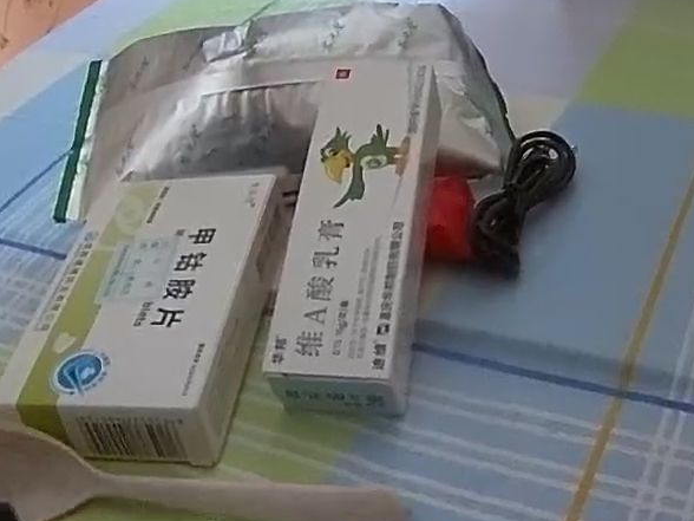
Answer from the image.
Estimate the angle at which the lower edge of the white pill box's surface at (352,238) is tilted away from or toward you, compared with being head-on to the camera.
Toward by 35 degrees.
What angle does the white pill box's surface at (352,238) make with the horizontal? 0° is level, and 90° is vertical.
19 degrees.
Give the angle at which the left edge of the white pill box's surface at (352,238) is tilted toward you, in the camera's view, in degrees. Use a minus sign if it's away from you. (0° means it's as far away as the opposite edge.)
-13
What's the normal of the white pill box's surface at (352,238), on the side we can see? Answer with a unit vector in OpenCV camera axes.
(-0.19, -0.54, -0.82)
